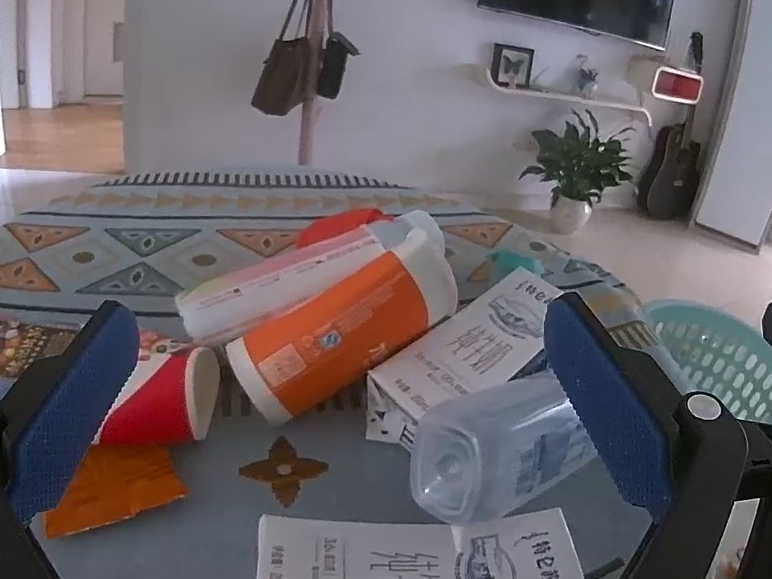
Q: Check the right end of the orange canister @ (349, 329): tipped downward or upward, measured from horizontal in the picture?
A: up
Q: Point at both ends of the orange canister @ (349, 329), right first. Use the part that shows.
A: (450, 260) and (246, 393)
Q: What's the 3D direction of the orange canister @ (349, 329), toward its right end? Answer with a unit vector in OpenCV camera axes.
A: x=0.82, y=-0.56, z=0.09
